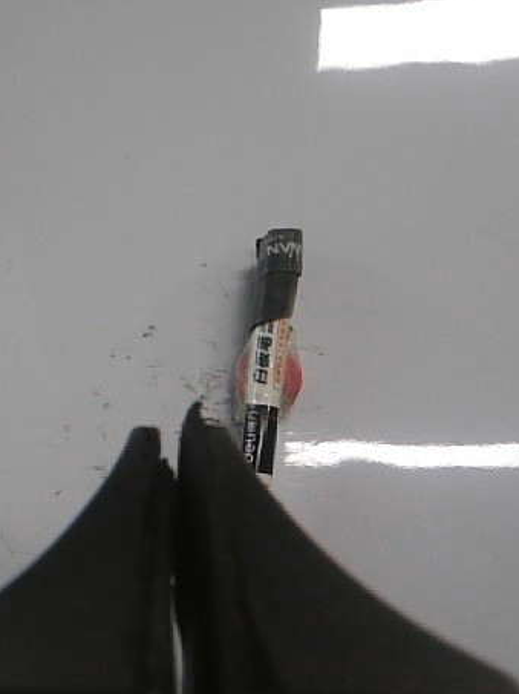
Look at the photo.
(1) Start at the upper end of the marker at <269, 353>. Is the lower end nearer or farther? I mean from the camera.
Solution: Nearer
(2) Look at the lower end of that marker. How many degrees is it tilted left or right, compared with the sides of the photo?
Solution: Left by 7 degrees
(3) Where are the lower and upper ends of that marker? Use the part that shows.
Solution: <255, 480> and <284, 227>
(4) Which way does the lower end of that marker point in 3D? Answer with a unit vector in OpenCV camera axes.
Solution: x=-0.12, y=0.97, z=-0.19
